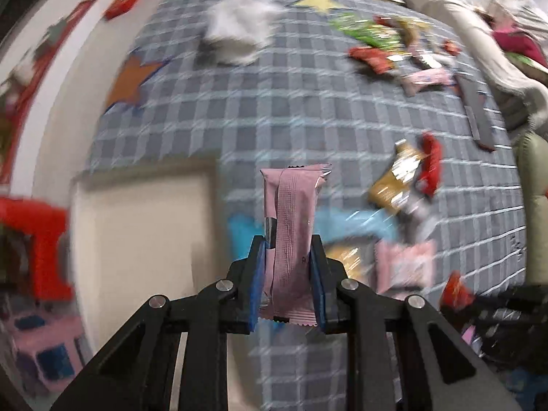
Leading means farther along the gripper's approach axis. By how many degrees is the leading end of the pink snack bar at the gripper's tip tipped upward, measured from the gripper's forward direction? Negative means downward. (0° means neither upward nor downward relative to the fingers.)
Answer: 65
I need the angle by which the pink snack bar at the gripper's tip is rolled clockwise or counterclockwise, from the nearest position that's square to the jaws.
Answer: 1° CW
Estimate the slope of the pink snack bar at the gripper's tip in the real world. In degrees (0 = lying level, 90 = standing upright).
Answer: 4°
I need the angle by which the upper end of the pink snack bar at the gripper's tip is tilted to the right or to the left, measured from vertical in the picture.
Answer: 1° right
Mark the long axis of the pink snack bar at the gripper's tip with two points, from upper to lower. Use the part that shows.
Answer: (289, 163) and (287, 325)
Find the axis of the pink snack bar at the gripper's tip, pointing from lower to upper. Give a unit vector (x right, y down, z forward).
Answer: x=0.02, y=-1.00, z=0.09
